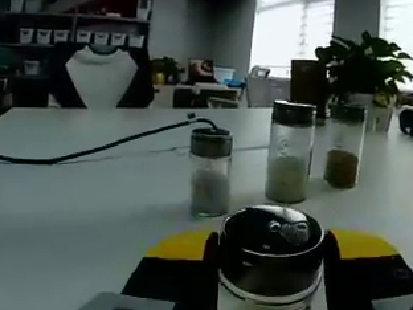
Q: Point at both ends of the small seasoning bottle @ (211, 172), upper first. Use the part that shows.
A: (213, 128) and (210, 217)
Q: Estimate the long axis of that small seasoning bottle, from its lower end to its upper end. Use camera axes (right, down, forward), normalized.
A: (0.04, -0.96, -0.28)
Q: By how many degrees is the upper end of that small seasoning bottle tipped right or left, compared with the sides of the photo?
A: 2° right
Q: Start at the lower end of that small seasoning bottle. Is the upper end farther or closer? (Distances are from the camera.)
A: Closer
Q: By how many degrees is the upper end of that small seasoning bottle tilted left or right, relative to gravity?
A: 0°
